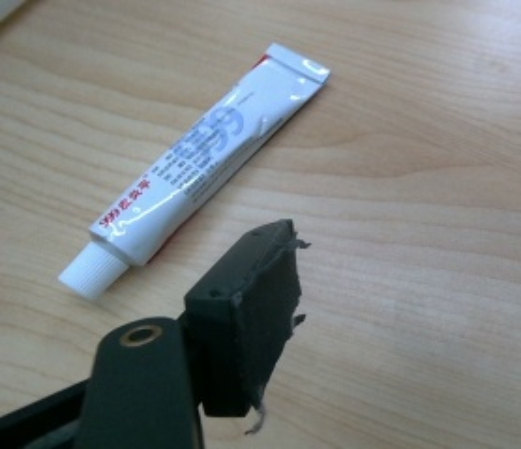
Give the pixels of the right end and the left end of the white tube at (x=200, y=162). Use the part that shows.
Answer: (x=313, y=54) and (x=69, y=288)
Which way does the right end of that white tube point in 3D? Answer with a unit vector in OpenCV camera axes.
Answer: [0.61, -0.75, 0.27]
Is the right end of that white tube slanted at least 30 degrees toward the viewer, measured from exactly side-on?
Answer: No.
